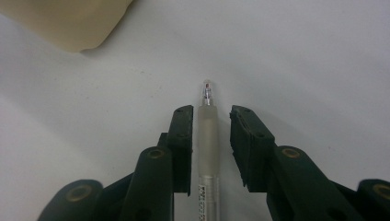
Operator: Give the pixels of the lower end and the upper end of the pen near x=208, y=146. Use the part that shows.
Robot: x=208, y=220 and x=208, y=80
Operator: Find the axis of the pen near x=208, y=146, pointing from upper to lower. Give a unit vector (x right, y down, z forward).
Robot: x=-0.01, y=0.99, z=-0.16
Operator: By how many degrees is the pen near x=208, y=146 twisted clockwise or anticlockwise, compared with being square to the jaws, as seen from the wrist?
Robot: 0 deg
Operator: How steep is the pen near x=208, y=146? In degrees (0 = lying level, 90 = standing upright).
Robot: 2 deg
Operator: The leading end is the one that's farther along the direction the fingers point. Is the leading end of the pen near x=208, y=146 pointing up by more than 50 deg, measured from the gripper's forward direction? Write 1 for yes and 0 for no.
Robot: 1
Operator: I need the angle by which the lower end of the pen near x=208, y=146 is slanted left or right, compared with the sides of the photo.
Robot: 0 deg
